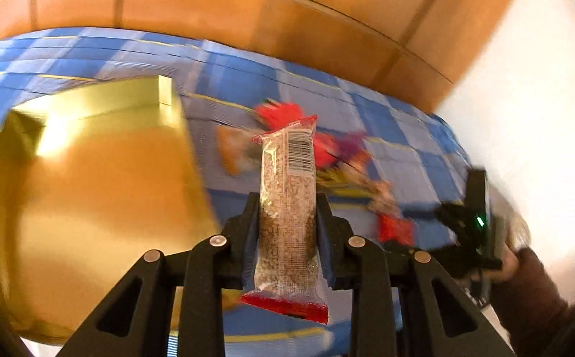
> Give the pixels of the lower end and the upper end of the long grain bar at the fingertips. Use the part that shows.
(285, 325) and (289, 115)
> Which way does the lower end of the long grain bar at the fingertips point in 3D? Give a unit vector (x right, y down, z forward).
(-0.01, 0.95, -0.32)
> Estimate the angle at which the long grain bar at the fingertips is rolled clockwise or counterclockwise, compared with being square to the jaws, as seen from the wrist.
Clockwise by 1 degree.
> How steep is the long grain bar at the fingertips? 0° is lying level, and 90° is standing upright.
14 degrees.
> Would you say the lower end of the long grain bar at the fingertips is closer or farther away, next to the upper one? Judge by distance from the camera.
Closer.
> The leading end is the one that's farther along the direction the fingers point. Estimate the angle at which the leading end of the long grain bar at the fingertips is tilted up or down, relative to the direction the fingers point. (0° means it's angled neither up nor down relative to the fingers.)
Up by 46 degrees.
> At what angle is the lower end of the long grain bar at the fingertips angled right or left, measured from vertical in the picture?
Left by 1 degree.
